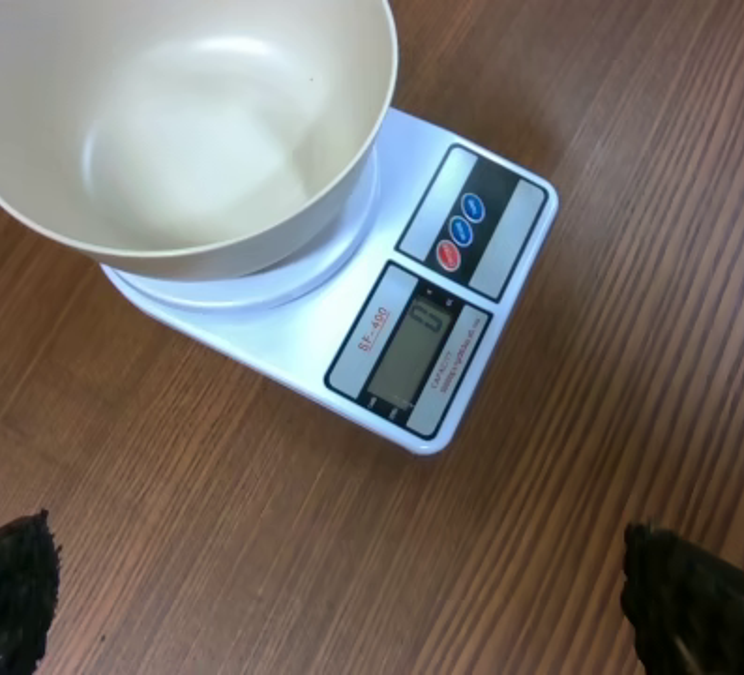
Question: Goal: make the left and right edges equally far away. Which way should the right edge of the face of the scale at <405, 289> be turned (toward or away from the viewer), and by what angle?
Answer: turn it toward the viewer by 9°

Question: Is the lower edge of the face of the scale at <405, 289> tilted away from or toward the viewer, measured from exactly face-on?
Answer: toward

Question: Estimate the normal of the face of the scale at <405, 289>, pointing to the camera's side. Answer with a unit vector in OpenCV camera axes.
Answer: [0.10, -0.26, -0.96]

